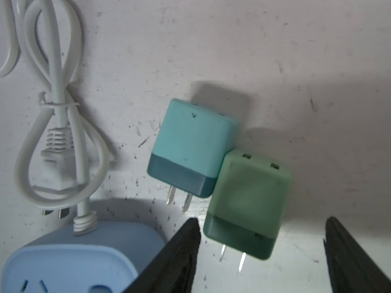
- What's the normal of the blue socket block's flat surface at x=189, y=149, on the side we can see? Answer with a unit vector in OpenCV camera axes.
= (-0.42, 0.09, -0.90)
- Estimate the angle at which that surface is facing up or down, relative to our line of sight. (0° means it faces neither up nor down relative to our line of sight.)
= 7° down
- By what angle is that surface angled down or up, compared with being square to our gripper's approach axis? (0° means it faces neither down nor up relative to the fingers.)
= 29° up
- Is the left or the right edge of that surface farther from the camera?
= the left edge
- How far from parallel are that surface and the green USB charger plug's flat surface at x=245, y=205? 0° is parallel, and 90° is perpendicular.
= 6°
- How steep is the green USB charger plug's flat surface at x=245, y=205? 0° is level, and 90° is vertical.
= 6°
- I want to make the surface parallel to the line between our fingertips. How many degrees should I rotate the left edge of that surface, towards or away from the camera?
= turn it 1° towards the camera
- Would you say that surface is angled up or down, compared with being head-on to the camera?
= down
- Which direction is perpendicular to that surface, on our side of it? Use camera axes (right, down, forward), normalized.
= (-0.33, 0.14, -0.94)
